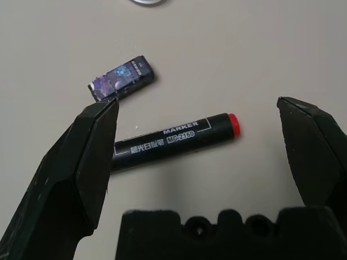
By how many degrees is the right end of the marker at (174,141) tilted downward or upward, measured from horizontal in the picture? 17 degrees up
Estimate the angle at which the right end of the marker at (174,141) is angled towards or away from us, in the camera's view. 2 degrees away
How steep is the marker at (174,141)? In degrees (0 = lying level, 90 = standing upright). 1 degree
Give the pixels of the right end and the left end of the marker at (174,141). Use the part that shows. (238,122) and (109,161)
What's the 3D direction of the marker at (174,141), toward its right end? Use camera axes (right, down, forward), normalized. (0.96, -0.28, 0.04)
